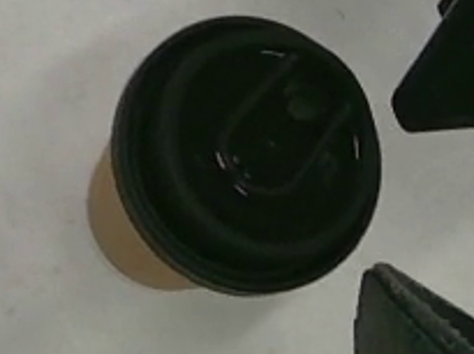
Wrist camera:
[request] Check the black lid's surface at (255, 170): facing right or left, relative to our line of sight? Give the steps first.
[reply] Normal (right, down, forward): [0.40, -0.14, -0.90]
Result: right
